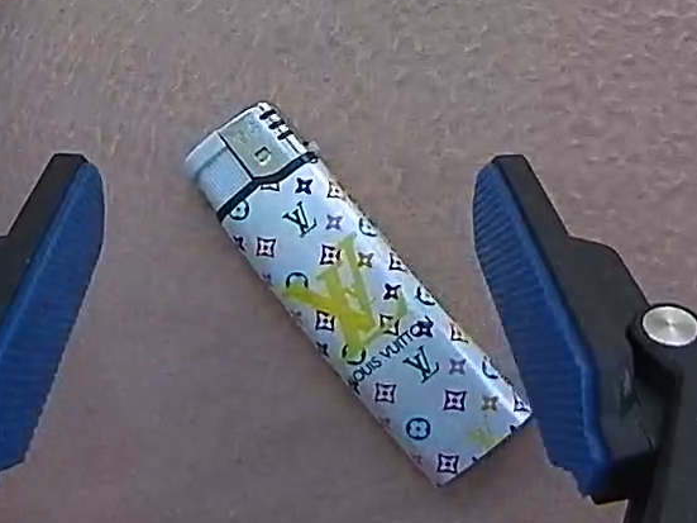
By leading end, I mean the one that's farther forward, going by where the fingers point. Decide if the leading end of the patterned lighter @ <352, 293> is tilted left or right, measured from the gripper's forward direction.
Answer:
Left
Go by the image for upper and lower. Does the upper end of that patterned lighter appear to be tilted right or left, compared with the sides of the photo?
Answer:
Left
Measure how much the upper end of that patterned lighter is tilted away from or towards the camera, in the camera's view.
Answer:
Away from the camera by 7°
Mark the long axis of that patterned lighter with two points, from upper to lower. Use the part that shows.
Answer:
<224, 123> and <484, 457>
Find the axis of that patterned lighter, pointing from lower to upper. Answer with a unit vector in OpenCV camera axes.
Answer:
x=-0.60, y=-0.79, z=0.14
